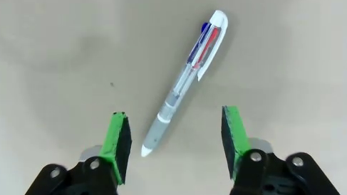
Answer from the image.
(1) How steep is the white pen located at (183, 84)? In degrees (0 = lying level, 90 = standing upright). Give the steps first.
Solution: Ends: upper (225, 13); lower (140, 155)
Axis, lower to upper (right, down, forward): x=0.43, y=-0.72, z=-0.54
Up: x=-0.02, y=0.62, z=-0.78
Result: 2 degrees
